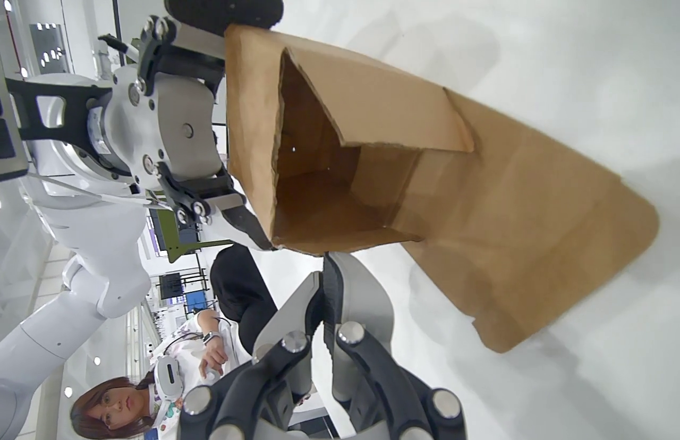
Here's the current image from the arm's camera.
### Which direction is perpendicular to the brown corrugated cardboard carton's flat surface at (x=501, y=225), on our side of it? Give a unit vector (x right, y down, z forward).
(-0.83, 0.12, -0.55)

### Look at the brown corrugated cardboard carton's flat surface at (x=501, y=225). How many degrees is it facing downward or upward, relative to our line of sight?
down by 7°

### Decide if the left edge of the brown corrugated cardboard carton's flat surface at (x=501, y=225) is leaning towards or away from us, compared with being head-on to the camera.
away

